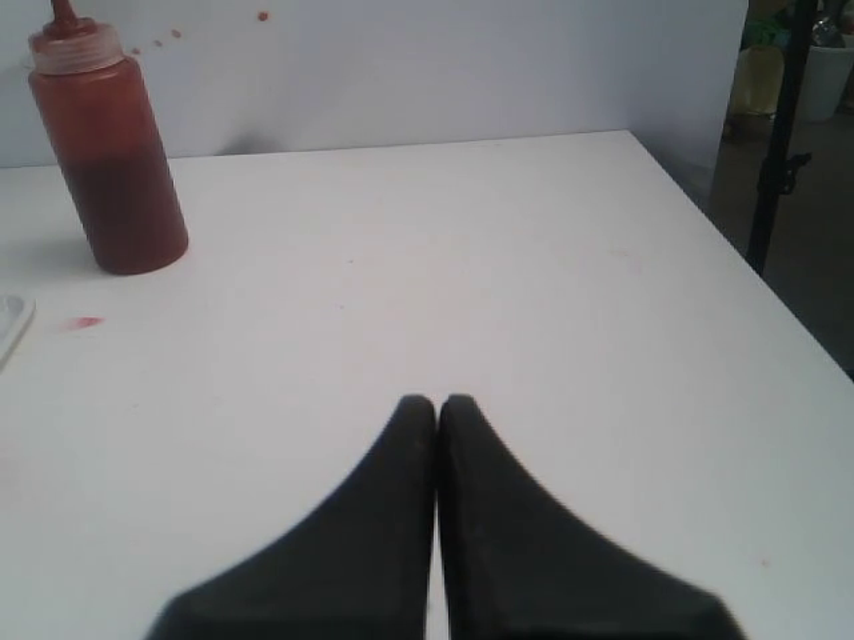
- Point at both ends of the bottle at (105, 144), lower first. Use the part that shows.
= (149, 271) and (57, 0)
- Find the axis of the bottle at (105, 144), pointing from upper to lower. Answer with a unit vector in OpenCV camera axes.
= (0.05, 0.81, 0.59)
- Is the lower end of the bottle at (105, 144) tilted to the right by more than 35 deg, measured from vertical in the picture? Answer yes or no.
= No
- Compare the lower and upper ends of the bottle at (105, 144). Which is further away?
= Lower
